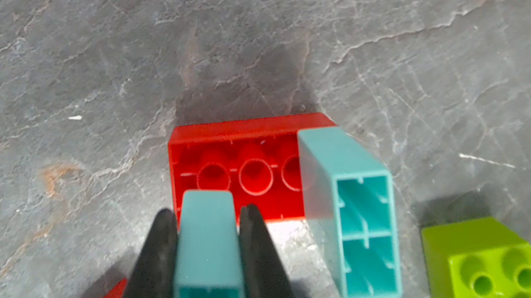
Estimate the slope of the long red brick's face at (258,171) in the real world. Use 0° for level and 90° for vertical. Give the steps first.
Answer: Normal (right, down, forward): x=0.12, y=0.22, z=-0.97
Up: x=0.13, y=0.33, z=-0.94
Result: 7 degrees
